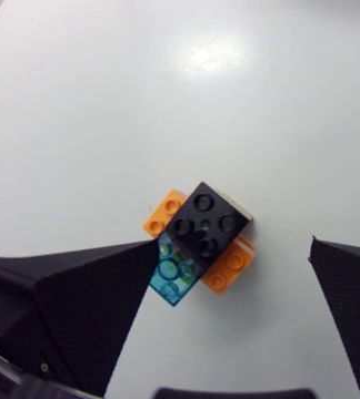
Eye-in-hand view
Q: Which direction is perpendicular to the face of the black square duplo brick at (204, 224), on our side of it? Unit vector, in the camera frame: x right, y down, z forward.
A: [-0.19, -0.04, -0.98]
